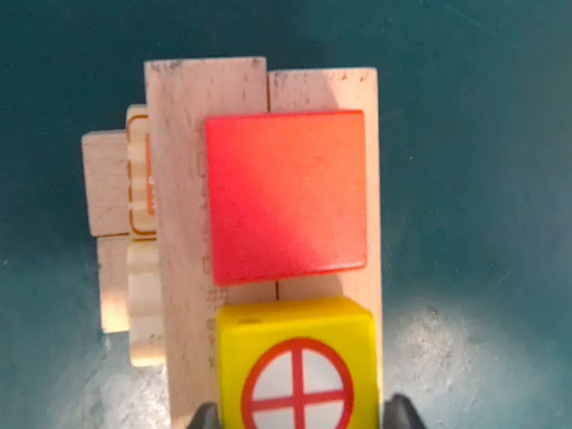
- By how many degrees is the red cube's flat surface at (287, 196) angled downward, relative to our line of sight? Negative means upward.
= 10
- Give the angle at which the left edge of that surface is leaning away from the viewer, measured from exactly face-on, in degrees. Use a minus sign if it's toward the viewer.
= -6
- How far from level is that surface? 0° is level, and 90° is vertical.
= 7 degrees
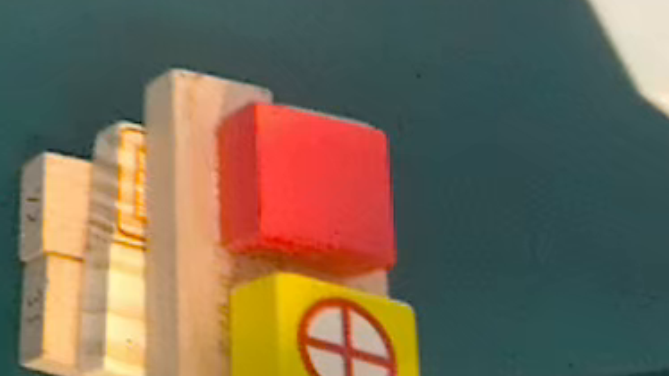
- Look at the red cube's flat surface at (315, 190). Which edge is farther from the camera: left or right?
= The right edge
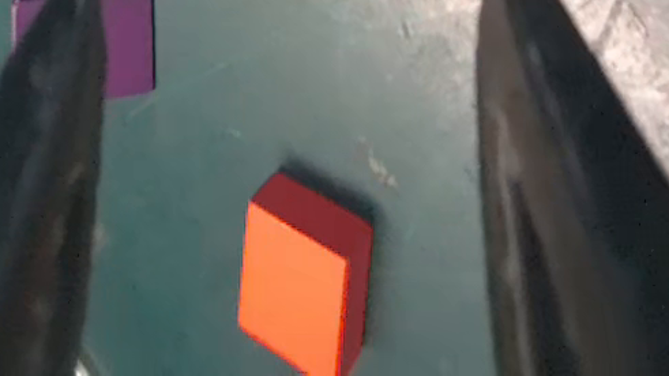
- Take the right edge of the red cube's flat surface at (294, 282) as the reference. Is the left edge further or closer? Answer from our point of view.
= Further
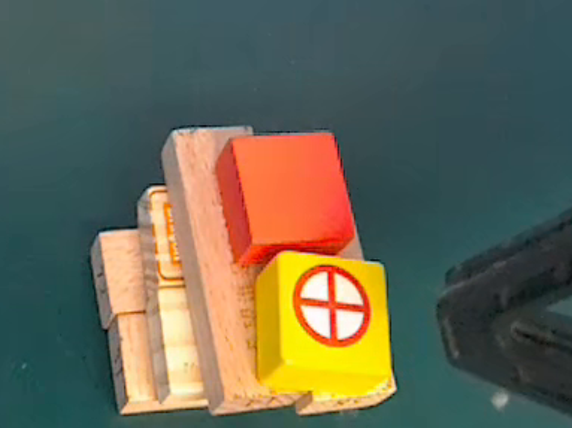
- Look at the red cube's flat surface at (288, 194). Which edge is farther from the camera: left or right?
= The right edge
